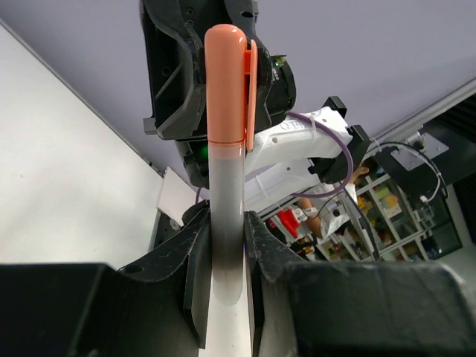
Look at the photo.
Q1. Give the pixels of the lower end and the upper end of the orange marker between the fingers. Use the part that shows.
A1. [225, 303] and [231, 24]

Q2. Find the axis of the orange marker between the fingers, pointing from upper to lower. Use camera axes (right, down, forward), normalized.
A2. [-0.03, 0.94, 0.34]

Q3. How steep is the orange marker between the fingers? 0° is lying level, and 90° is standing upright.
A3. 37 degrees

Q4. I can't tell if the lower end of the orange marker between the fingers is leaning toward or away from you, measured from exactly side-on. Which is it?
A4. away

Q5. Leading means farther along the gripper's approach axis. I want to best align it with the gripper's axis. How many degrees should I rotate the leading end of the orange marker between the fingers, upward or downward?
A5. turn it 60 degrees down

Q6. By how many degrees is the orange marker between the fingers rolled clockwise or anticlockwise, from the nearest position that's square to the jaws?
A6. 3 degrees clockwise

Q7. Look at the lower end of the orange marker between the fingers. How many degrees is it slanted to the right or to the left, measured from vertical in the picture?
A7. 1 degree left

